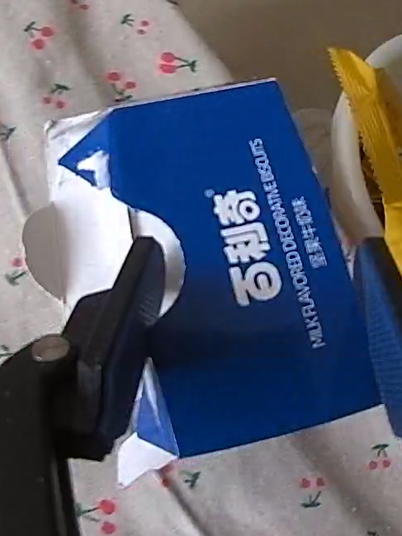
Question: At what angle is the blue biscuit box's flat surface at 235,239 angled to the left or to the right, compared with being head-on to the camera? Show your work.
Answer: Normal (right, down, forward): x=-0.06, y=-0.21, z=-0.98
Result: 0°

